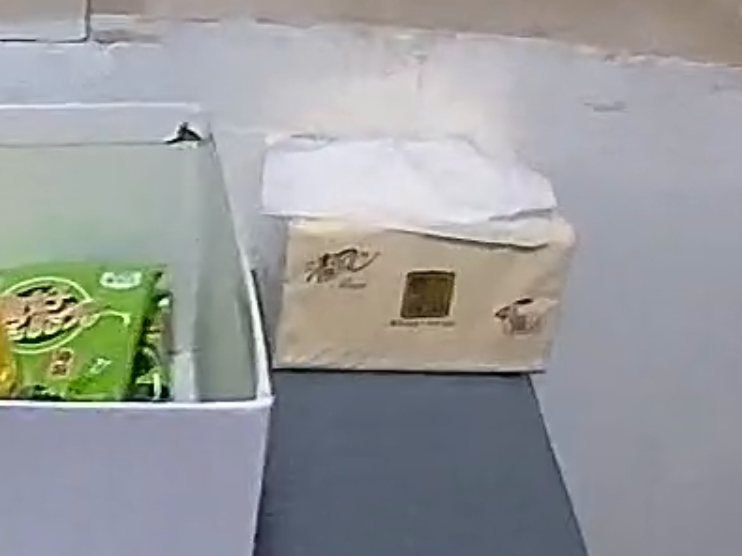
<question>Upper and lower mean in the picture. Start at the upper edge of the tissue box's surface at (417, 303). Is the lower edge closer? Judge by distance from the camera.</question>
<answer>no</answer>
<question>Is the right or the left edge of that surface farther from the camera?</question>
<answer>right</answer>
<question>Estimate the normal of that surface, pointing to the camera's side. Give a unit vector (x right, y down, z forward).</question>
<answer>(0.18, 0.54, -0.82)</answer>
